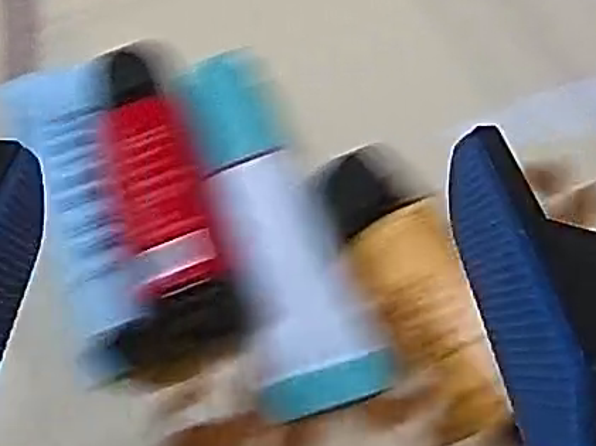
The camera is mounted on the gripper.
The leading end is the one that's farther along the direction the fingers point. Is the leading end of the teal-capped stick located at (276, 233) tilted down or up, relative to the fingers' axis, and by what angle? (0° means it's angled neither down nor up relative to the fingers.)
Up by 31°
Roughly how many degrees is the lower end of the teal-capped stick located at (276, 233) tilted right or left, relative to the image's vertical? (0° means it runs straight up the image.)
Right by 20°
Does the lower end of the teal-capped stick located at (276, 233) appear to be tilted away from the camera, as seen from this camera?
Nope
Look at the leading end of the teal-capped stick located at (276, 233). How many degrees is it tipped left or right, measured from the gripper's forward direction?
Left by 20°
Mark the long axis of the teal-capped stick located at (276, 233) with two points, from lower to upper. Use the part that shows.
(341, 408) and (212, 57)
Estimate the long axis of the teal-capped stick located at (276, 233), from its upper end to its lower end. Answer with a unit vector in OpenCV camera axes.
(0.33, 0.87, -0.38)
